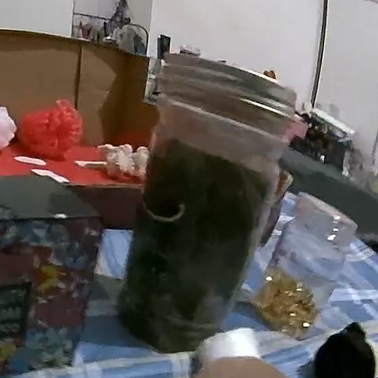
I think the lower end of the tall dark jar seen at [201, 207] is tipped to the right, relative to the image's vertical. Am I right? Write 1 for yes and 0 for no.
0
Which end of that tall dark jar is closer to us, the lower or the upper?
The upper end
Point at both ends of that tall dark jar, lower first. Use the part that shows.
[158, 350] and [228, 63]
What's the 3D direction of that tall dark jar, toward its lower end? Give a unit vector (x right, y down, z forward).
x=-0.26, y=0.95, z=0.19
